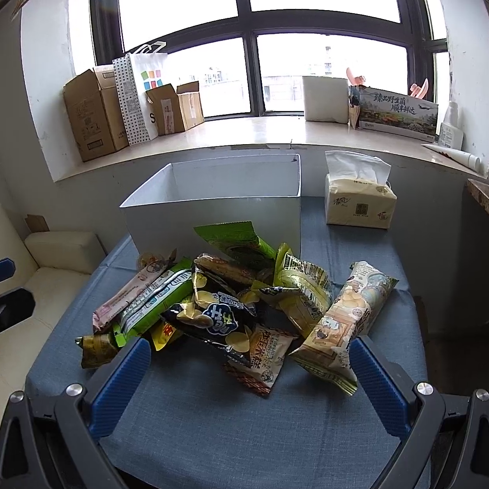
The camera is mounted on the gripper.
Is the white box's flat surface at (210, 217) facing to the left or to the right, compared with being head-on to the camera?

Left

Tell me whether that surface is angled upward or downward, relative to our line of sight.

Down

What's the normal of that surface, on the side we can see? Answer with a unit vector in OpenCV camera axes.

[-0.18, 0.61, -0.78]

